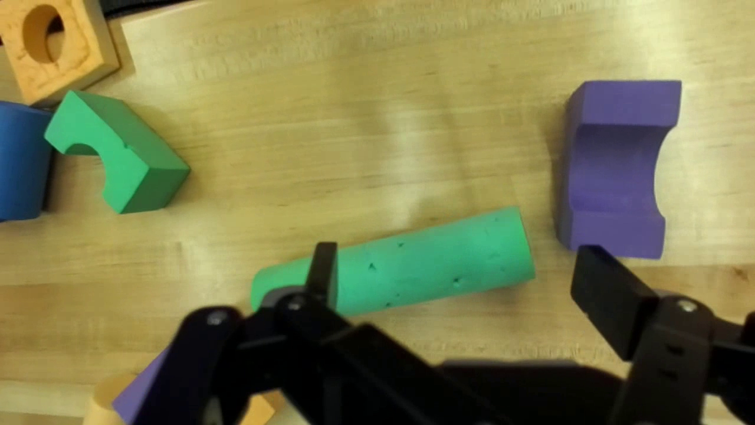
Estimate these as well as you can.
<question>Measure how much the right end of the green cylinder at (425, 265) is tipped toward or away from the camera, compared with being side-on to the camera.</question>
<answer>13 degrees toward the camera</answer>
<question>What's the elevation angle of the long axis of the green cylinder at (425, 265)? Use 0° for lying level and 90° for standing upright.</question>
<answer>0 degrees</answer>
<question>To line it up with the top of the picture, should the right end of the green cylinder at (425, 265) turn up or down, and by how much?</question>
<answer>turn it 12 degrees down</answer>
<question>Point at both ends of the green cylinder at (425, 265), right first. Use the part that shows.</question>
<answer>(528, 244) and (326, 285)</answer>
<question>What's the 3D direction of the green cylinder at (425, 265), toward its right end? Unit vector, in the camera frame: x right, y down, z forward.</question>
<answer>x=0.93, y=-0.23, z=-0.29</answer>
